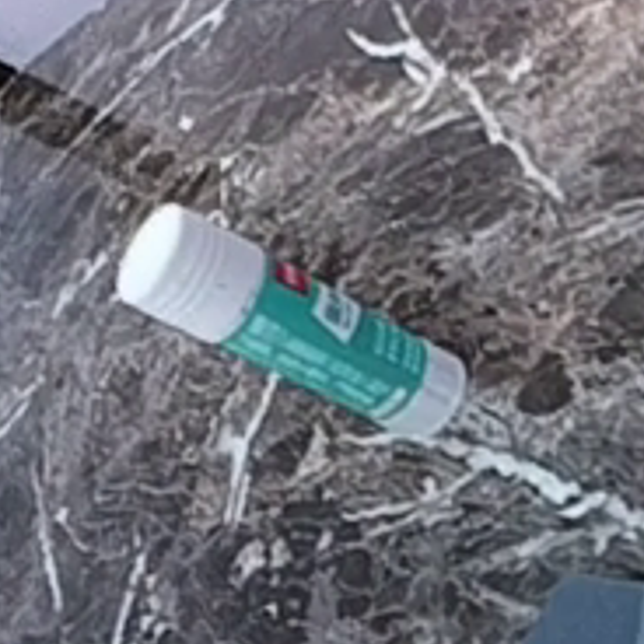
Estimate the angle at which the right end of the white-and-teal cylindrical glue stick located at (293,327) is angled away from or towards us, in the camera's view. 30 degrees away
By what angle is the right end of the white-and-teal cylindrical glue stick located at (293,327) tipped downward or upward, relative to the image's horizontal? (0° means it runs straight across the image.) 28 degrees down
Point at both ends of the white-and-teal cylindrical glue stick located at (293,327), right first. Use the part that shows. (455,413) and (130,243)
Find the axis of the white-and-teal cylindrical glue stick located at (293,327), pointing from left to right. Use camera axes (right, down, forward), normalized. [0.75, 0.42, 0.50]
